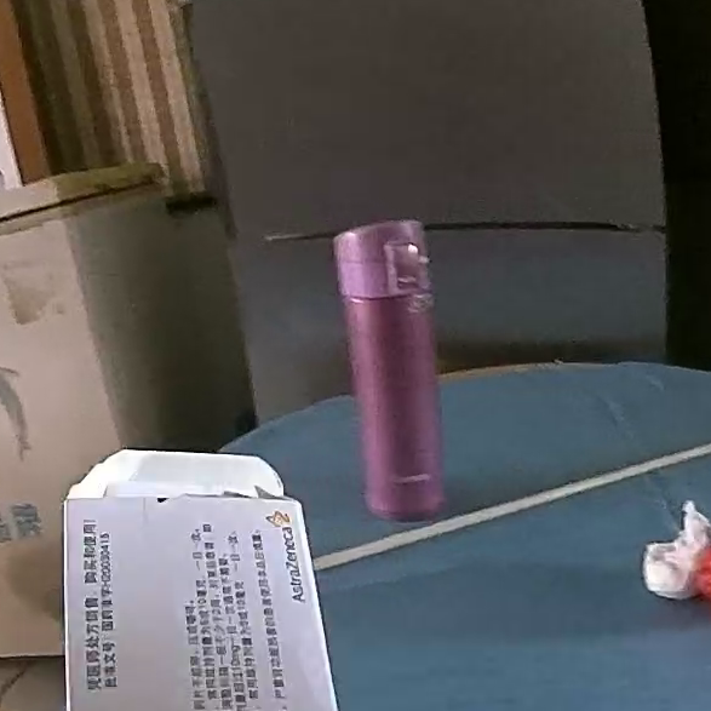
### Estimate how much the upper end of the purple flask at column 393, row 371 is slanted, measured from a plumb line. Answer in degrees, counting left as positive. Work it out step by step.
Ends: upper column 378, row 222; lower column 403, row 522
Axis, lower to upper (right, down, forward): (-0.09, -0.95, -0.31)
Up: (-0.09, -0.95, -0.29)
Result: 0

